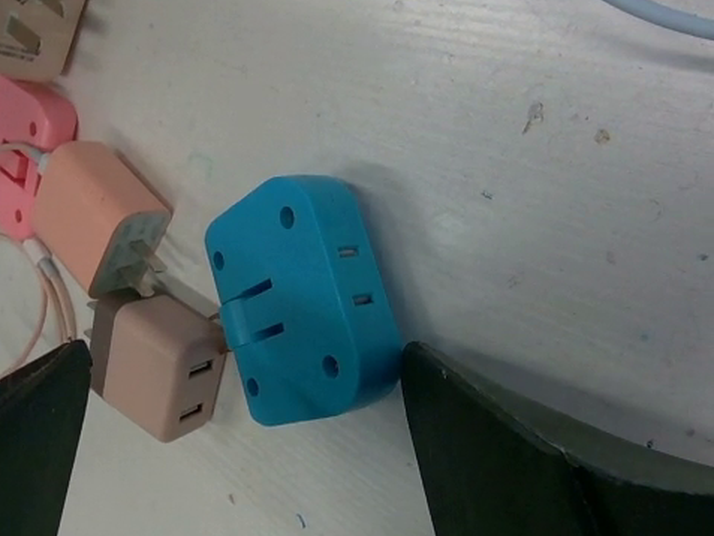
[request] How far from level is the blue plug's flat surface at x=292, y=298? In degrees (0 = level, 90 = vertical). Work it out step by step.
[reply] Normal (right, down, forward): (-0.63, 0.12, -0.77)
Up: (-0.50, 0.11, -0.86)
Result: 9 deg
